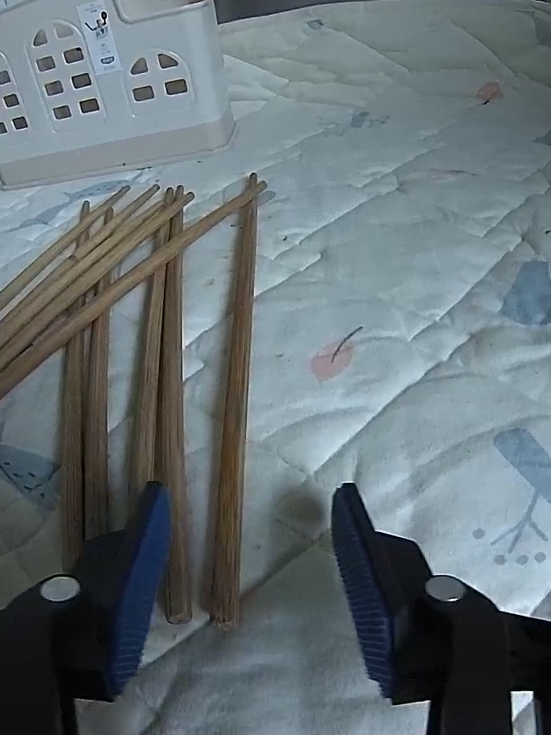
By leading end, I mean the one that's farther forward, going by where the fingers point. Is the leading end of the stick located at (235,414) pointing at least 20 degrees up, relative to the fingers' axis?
yes
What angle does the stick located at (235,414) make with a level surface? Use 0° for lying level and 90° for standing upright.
1 degree
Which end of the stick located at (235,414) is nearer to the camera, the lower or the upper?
lower
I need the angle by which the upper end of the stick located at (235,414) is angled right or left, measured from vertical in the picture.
right by 4 degrees
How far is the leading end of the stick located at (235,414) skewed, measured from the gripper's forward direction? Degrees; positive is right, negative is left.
3
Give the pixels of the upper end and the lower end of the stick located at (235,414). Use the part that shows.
(249,200) and (221,628)
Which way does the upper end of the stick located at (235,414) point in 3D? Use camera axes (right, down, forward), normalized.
[0.00, -0.73, 0.68]
